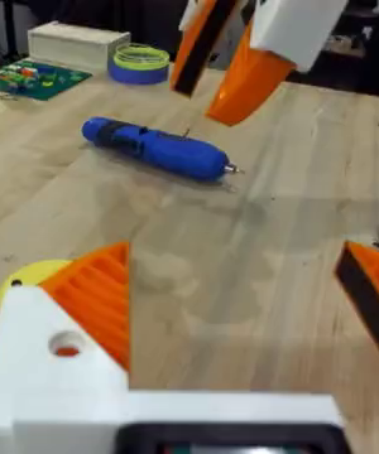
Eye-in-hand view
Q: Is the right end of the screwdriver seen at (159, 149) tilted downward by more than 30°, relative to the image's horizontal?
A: No.
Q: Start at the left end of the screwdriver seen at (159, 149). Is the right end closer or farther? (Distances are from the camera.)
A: Closer.
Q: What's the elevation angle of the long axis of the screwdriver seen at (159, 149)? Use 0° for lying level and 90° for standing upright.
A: 0°.
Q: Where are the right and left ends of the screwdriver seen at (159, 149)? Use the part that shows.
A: (236, 174) and (83, 125)
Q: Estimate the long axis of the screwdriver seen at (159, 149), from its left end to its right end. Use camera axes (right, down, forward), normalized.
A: x=0.88, y=0.35, z=-0.33
